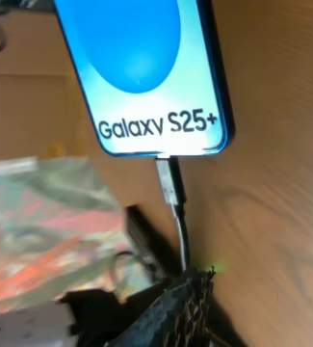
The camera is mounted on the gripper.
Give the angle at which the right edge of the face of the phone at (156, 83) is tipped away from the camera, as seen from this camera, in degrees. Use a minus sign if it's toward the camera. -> -38
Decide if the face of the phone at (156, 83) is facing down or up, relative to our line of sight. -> down
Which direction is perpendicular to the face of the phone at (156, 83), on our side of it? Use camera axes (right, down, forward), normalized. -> x=-0.59, y=0.48, z=-0.65
